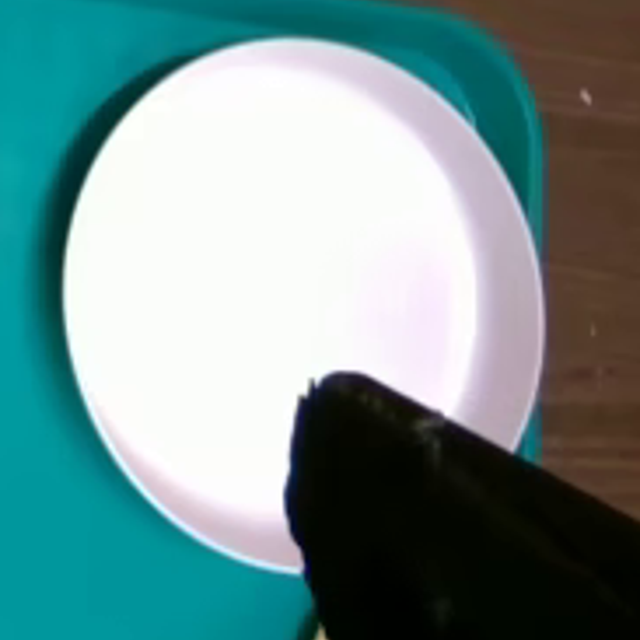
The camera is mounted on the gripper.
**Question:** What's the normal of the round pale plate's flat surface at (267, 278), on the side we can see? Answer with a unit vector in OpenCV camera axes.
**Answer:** [0.55, 0.07, -0.83]

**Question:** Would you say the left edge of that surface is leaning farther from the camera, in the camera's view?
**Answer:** No.

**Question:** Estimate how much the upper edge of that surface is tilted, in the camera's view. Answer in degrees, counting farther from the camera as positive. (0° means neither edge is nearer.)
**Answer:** -3

